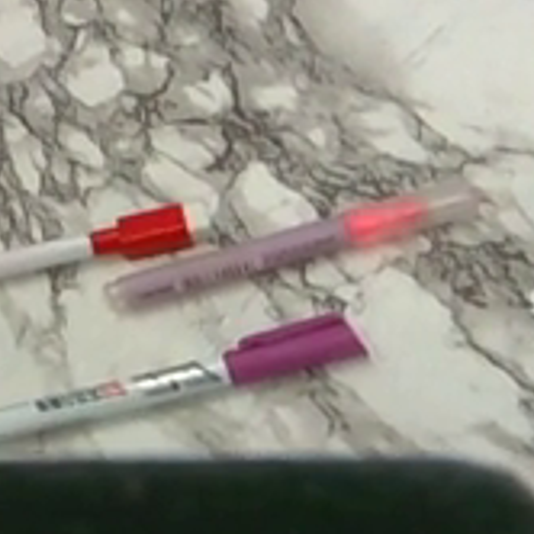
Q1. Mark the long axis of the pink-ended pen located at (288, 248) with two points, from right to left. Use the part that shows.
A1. (483, 195) and (111, 296)

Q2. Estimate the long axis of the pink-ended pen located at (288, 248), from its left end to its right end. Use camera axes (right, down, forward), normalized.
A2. x=0.95, y=-0.30, z=0.02

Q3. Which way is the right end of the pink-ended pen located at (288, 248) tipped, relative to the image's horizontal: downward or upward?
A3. Upward.

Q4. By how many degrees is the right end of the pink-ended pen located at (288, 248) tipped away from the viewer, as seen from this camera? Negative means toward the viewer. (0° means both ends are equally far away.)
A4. 2

